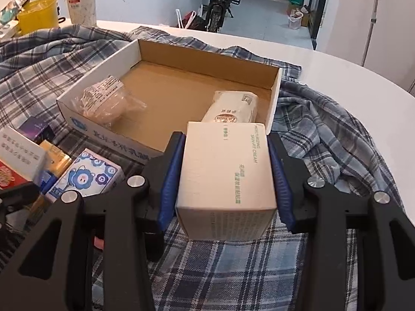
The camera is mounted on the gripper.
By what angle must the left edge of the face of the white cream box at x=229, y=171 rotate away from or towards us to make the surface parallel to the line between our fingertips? turn it away from us by 1°
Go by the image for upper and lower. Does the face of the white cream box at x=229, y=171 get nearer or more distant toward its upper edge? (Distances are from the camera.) more distant
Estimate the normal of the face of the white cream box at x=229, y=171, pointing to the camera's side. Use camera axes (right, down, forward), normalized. (-0.03, -0.58, -0.82)
